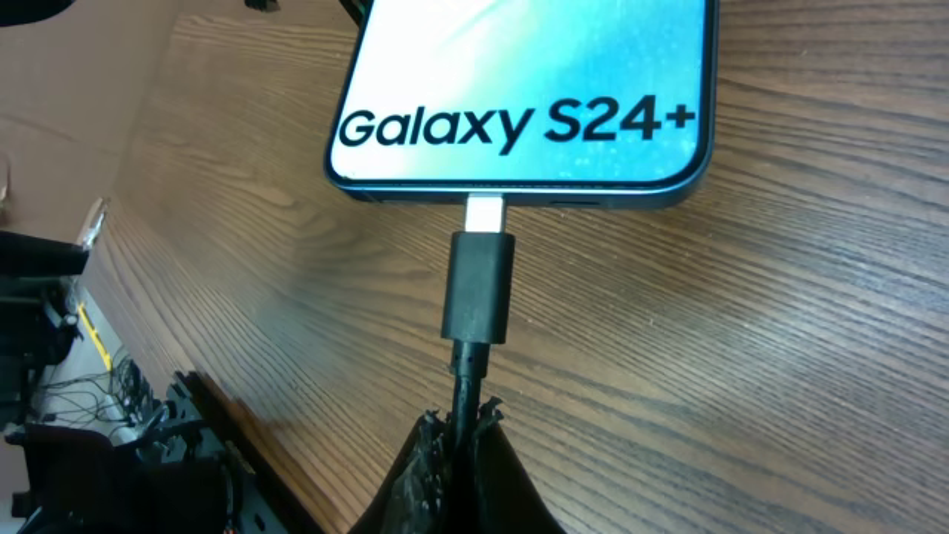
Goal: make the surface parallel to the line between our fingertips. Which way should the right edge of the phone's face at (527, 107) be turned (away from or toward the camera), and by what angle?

turn it away from the camera by 18 degrees

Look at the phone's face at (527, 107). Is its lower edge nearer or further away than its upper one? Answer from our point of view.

nearer

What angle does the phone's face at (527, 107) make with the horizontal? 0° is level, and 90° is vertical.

17 degrees

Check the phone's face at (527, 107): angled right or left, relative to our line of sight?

left

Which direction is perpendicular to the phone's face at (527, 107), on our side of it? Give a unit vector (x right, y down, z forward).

x=-0.30, y=-0.30, z=-0.91

